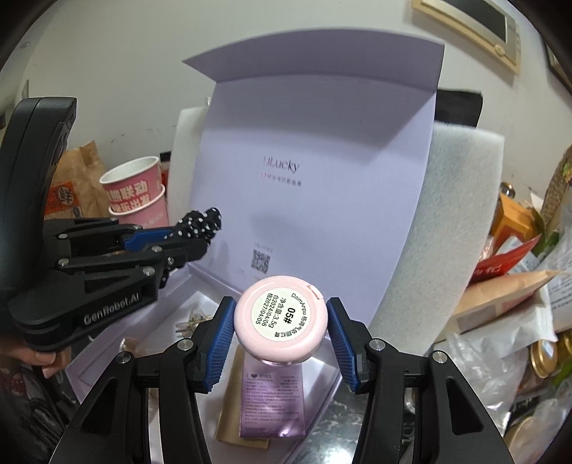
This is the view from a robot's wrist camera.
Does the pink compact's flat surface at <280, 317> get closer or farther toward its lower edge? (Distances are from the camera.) closer
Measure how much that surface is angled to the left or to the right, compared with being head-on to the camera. left by 3°
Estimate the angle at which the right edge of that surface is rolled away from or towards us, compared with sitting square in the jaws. towards by 3°
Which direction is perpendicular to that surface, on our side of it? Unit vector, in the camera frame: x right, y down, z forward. x=-0.03, y=-0.71, z=-0.71
